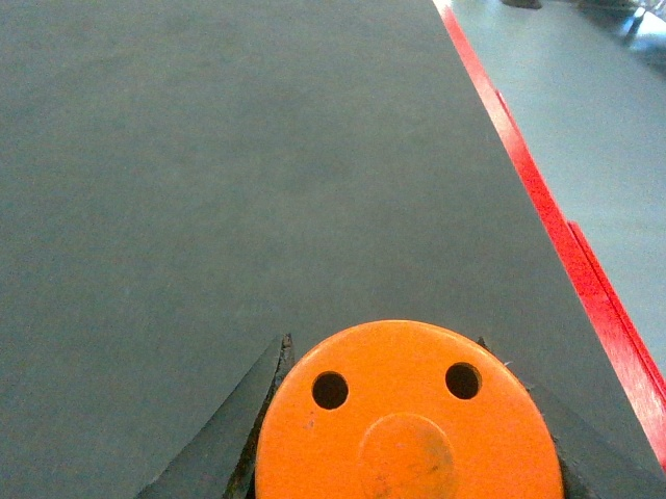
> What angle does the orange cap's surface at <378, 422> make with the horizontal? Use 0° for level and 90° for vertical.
20 degrees
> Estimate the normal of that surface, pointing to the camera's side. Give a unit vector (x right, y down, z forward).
x=-0.06, y=-0.43, z=-0.90
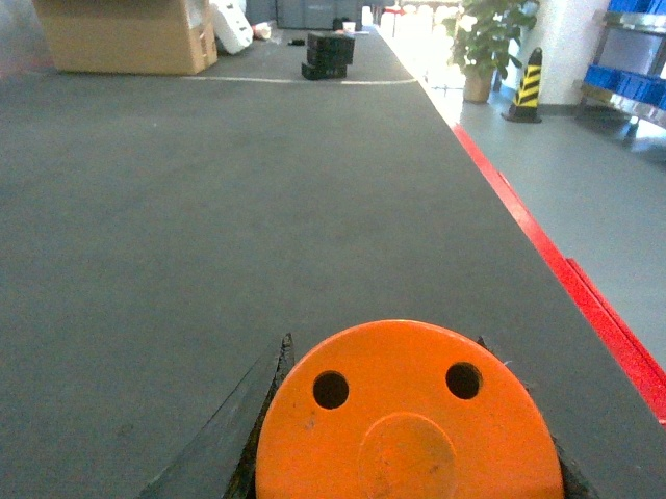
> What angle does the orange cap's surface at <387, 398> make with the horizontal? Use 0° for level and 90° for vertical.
39 degrees
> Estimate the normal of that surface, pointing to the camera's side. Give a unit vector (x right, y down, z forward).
x=-0.03, y=-0.32, z=-0.95
